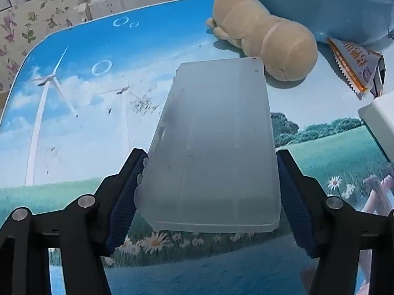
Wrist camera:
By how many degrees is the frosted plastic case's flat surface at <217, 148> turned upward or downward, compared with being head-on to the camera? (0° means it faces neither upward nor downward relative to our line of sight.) Up by 34°.
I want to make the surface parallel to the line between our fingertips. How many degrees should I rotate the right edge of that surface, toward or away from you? Turn it away from me by 3°.
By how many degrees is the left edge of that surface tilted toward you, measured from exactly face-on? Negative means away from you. 0
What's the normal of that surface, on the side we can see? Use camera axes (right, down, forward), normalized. (-0.07, -0.57, -0.82)
